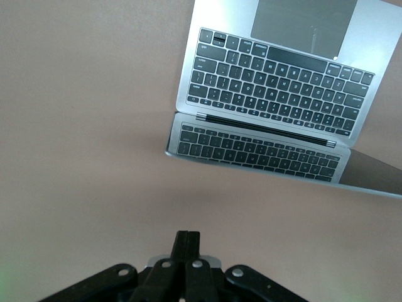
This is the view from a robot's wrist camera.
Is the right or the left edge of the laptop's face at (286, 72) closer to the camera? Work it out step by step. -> Normal (right, down, forward): [0.08, 0.30, -0.95]
Result: The left edge.
